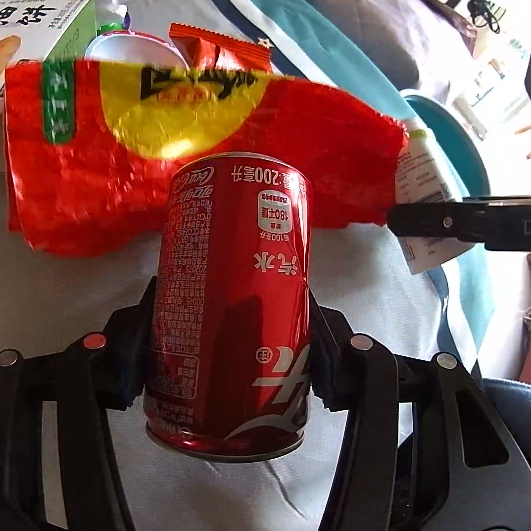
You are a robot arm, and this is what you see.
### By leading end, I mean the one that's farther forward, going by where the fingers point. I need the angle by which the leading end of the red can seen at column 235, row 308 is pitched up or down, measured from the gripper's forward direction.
54 degrees up

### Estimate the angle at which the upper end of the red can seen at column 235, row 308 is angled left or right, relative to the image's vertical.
3 degrees right

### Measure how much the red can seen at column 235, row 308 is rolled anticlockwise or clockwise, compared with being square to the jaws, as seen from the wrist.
4 degrees clockwise

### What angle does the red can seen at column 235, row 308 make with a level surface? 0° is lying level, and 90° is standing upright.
4 degrees

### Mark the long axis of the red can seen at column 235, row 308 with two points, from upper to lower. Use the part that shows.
column 242, row 152 and column 224, row 461

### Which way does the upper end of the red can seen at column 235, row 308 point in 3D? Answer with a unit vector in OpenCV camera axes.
x=0.03, y=-0.98, z=0.18

